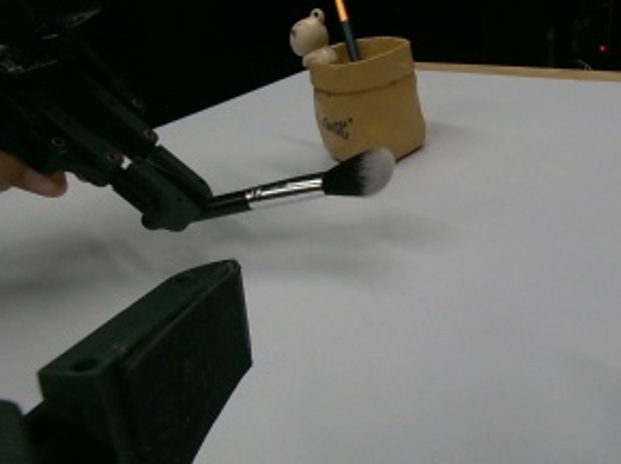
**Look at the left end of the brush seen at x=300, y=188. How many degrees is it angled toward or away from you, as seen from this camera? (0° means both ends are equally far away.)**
Away by 32°.

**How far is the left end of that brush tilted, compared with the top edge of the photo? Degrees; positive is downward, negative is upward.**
12

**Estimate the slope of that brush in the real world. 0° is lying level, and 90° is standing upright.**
8°.

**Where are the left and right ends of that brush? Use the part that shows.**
x=196, y=210 and x=396, y=168

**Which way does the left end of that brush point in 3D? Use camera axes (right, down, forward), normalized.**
[-0.84, 0.16, 0.52]

